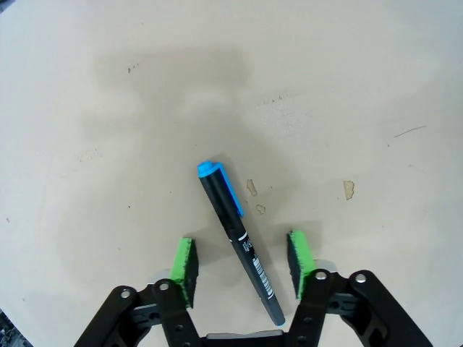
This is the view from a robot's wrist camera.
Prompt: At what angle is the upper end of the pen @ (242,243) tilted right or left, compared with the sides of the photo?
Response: Left by 25 degrees

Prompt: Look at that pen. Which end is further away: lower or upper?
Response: Lower

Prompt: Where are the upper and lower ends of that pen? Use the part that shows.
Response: (204,161) and (281,325)

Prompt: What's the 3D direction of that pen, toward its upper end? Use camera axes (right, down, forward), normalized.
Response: (-0.38, -0.88, -0.29)

